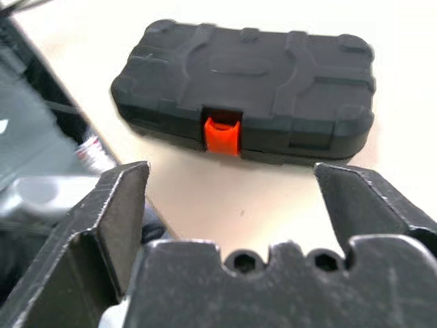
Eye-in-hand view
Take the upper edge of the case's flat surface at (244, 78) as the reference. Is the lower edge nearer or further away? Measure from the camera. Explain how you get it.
Normal (right, down, forward): (-0.09, -0.55, -0.83)
Result: Nearer.
